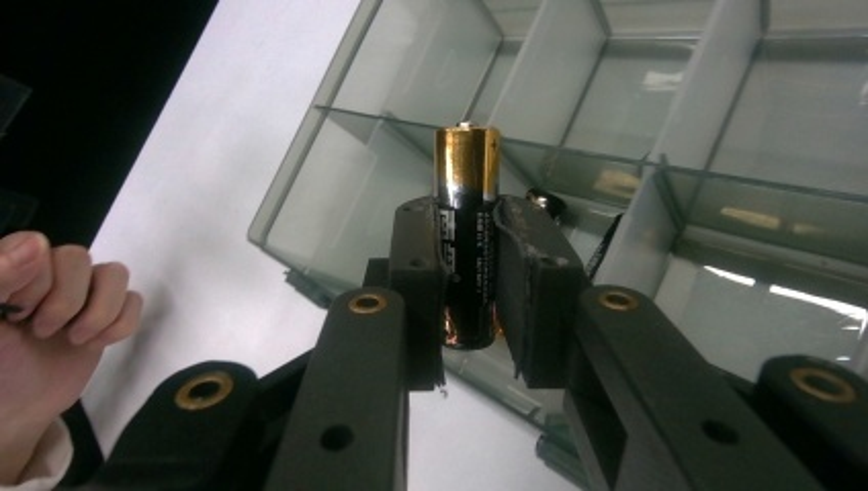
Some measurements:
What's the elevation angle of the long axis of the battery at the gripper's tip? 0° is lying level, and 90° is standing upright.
33 deg

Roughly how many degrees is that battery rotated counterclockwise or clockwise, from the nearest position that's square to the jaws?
3 deg counterclockwise

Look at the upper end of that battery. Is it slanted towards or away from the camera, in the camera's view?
towards

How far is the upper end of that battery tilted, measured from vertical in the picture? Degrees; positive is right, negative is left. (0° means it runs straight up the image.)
-1

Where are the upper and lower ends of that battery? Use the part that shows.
(x=467, y=123) and (x=472, y=348)

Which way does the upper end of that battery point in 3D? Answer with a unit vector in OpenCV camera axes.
(-0.05, -0.95, -0.31)

